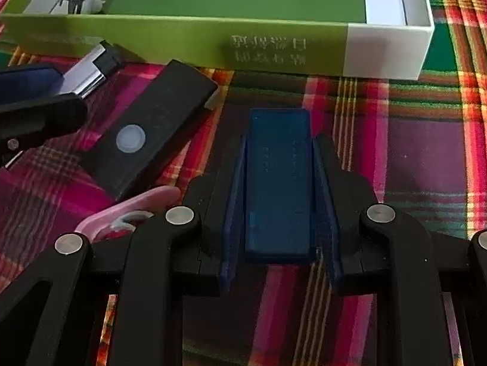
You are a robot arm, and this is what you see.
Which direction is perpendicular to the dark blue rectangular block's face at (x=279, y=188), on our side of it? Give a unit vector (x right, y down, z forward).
[-0.15, -0.34, -0.93]
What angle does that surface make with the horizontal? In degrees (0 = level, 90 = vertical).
1°.
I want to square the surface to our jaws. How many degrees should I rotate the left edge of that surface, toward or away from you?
Turn it toward me by 5°.
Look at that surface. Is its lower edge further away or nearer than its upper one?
Nearer.
